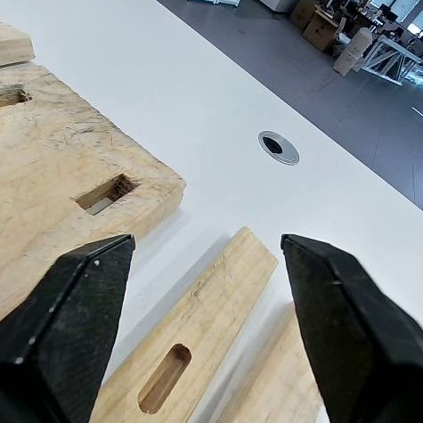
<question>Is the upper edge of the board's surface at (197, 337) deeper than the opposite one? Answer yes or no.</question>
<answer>Yes.</answer>
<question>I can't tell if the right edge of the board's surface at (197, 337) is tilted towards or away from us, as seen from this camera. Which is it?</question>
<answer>Away.</answer>
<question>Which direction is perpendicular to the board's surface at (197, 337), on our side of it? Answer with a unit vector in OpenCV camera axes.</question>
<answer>(0.39, -0.60, -0.70)</answer>
